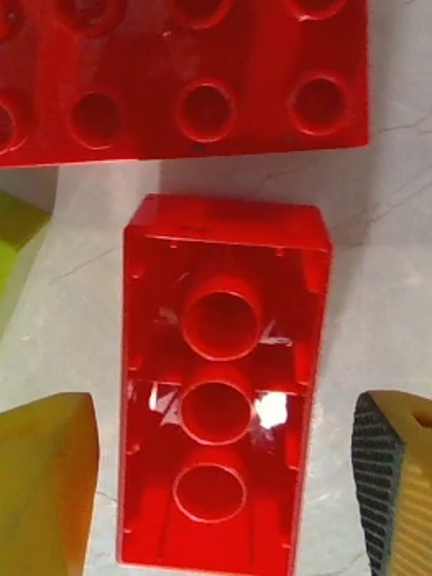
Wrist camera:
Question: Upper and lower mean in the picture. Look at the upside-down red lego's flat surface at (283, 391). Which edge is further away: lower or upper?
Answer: lower

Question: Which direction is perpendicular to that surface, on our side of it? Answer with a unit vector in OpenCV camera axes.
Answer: [-0.06, 0.42, -0.91]

